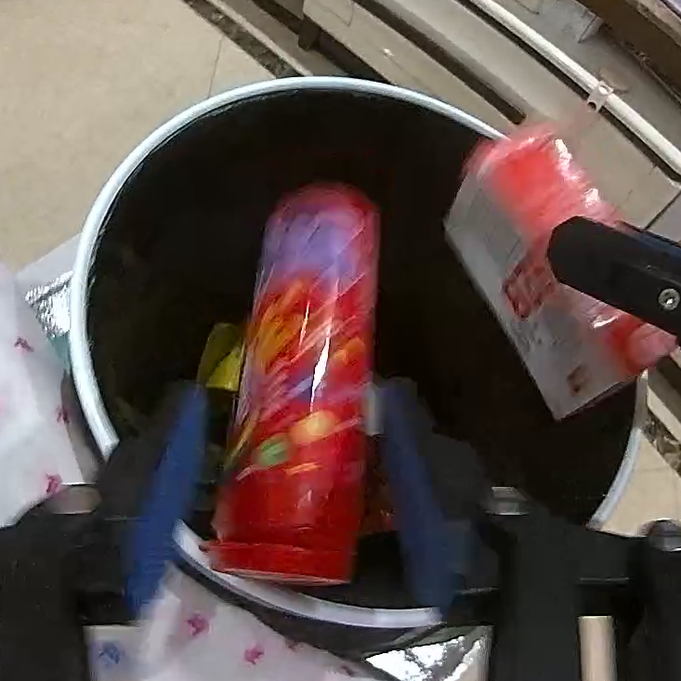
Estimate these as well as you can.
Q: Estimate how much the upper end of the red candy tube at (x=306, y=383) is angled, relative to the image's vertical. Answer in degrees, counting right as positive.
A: 8
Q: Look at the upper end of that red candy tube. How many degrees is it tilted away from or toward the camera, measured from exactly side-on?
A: away by 19°
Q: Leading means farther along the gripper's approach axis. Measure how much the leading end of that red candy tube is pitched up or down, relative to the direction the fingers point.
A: up by 44°
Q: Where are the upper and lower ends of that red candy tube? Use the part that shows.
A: (x=331, y=183) and (x=278, y=581)
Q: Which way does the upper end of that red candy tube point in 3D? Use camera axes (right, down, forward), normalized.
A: x=0.10, y=-0.92, z=0.37
